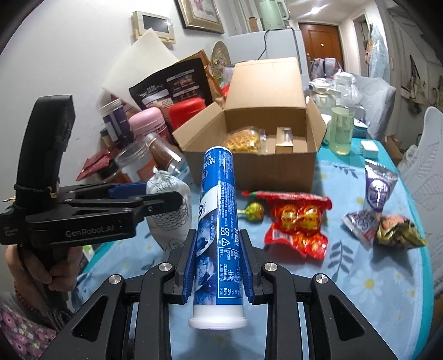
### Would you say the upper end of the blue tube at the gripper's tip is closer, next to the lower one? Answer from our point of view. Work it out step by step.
Ends: upper (220, 146); lower (216, 330)
Axis, lower to upper (right, down, forward): (0.01, -0.74, 0.67)
Result: No.

